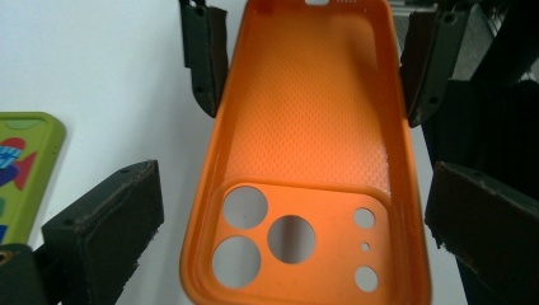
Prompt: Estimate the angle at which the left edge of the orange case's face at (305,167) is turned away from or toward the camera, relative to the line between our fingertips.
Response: 2° away from the camera

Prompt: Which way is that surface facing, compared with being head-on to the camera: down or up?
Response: Up

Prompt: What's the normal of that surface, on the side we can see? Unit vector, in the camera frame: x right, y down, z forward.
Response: [-0.04, -0.45, -0.89]

